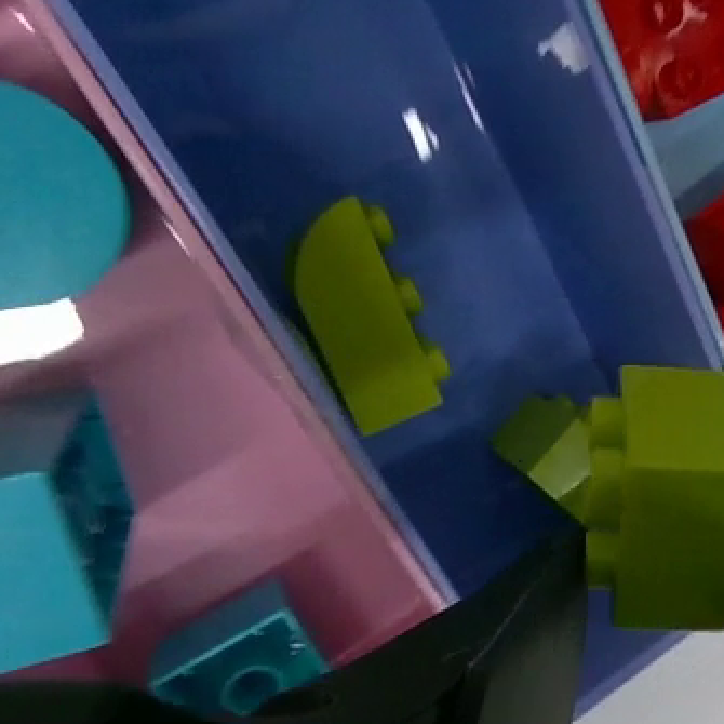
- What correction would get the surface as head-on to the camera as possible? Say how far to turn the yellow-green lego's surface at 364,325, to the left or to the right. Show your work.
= Normal (right, down, forward): [0.16, 0.15, -0.98]
Result: turn it 9° left
